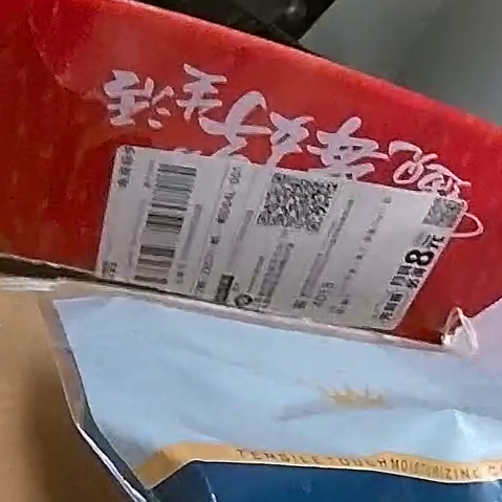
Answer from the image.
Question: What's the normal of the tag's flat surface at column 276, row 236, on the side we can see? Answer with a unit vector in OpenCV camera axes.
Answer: x=0.10, y=0.69, z=-0.71

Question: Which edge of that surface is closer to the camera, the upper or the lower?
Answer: upper

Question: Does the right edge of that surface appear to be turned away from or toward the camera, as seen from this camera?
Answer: away

